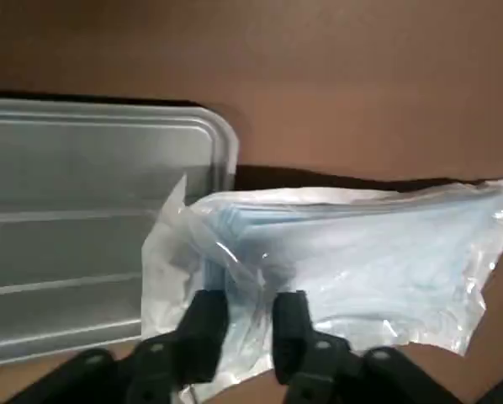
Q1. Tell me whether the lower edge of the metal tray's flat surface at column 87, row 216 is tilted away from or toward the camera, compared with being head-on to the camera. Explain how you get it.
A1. Normal (right, down, forward): x=0.24, y=0.59, z=-0.77
Result: away from the camera

